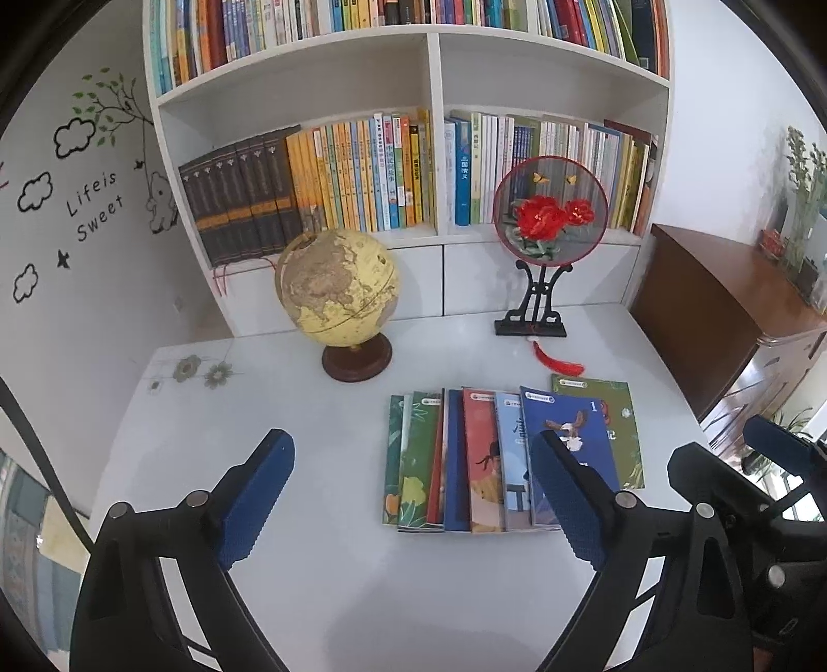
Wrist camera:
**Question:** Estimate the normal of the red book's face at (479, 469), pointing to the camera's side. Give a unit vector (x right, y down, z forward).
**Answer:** x=0.11, y=-0.73, z=-0.67

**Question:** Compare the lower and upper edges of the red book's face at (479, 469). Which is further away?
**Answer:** Upper.

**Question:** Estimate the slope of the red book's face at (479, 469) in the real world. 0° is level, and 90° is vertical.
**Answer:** 9 degrees.

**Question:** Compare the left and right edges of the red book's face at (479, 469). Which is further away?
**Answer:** Right.

